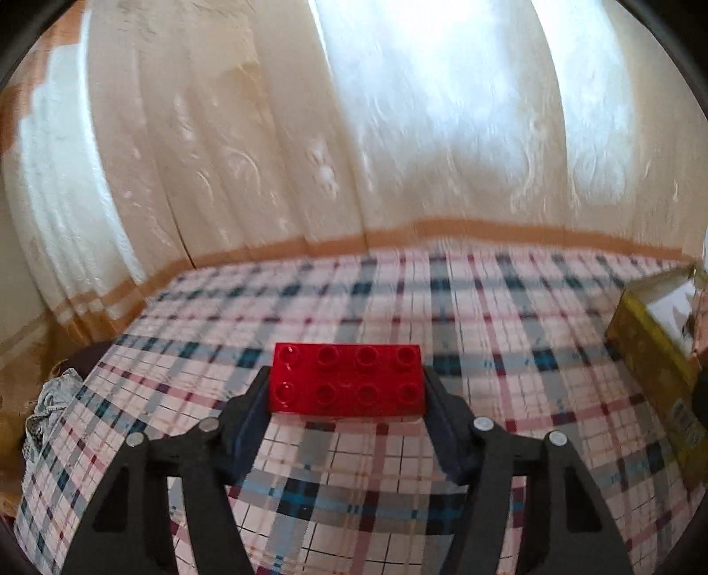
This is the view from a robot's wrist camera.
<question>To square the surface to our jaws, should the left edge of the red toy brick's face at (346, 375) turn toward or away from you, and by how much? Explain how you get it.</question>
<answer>Normal (right, down, forward): (0.02, -0.57, -0.82)
Line between the fingertips: (1.00, 0.01, 0.04)
Result: Turn it 1 deg toward me.</answer>
